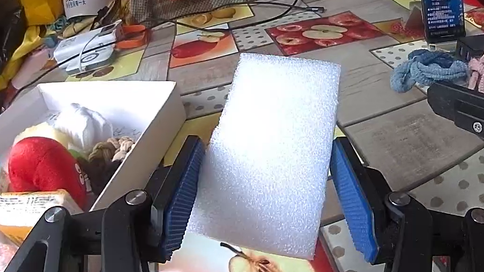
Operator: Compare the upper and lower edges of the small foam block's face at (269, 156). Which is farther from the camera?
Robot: Upper.
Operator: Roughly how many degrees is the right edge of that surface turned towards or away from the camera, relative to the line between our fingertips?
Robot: 6 degrees towards.
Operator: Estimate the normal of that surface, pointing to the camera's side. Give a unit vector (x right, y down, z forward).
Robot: [-0.16, -0.43, -0.89]
